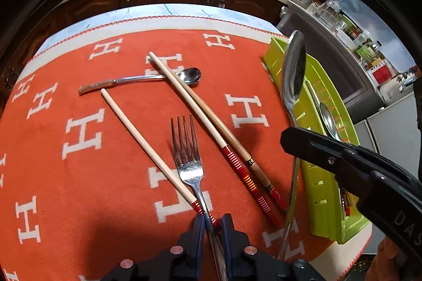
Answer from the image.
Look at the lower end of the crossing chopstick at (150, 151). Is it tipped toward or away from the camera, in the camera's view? toward the camera
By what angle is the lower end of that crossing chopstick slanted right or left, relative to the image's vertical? right by 40 deg
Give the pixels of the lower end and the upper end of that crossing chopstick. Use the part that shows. (203, 211) and (101, 89)
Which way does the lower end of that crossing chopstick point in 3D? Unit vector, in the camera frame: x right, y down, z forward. (0.67, 0.73, -0.13)
